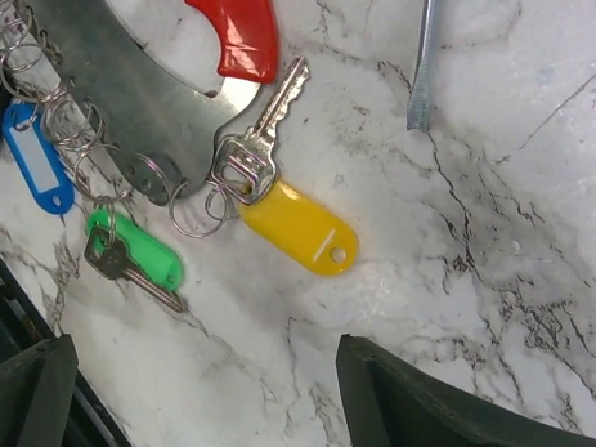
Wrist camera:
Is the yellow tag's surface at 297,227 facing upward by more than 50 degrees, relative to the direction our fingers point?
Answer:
no
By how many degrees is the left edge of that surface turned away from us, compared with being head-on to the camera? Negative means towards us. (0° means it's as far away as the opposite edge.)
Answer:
15
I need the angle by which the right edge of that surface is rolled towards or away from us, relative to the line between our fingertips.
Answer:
towards by 22 degrees
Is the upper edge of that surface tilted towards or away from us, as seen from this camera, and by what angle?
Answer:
towards by 10 degrees
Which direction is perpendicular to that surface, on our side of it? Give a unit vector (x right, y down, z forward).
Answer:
x=-0.25, y=0.16, z=-0.96
